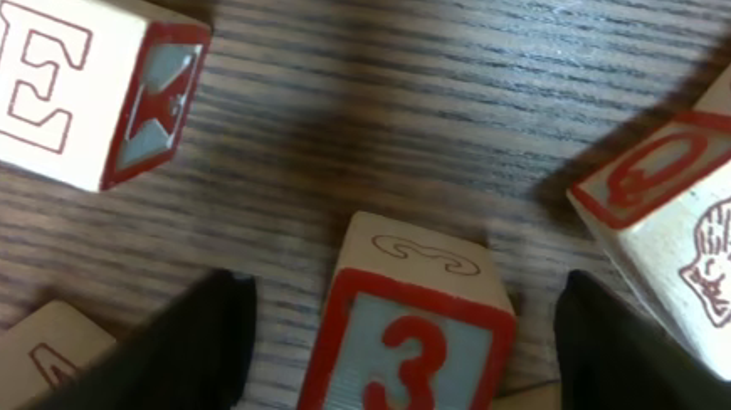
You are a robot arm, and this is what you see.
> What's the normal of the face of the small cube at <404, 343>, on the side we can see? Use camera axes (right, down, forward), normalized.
x=-0.07, y=0.26, z=-0.96
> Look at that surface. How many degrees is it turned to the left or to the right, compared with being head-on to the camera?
0°.
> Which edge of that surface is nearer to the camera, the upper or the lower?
The upper edge.
